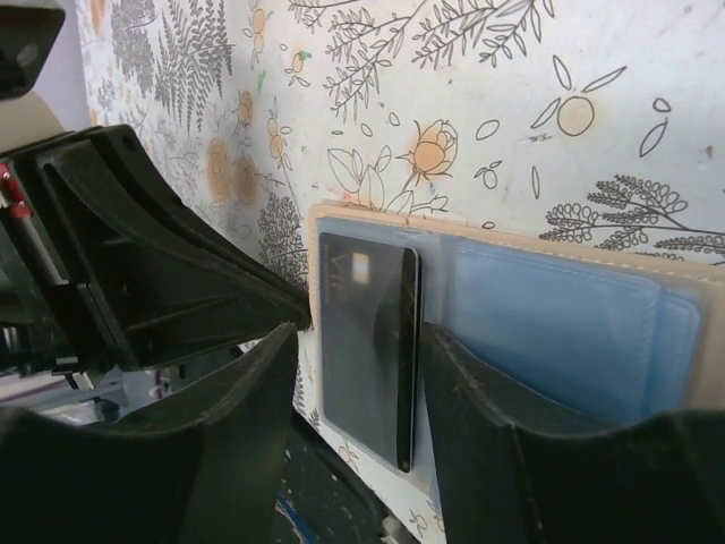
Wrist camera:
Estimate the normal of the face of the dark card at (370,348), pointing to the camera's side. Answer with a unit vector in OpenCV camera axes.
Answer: x=-0.77, y=0.15, z=-0.62
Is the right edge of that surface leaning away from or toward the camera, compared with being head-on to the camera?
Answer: toward
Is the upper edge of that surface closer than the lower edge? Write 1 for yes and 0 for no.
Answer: 1
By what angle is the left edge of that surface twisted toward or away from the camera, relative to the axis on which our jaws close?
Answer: 50° away
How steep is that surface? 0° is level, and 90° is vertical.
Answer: 1°
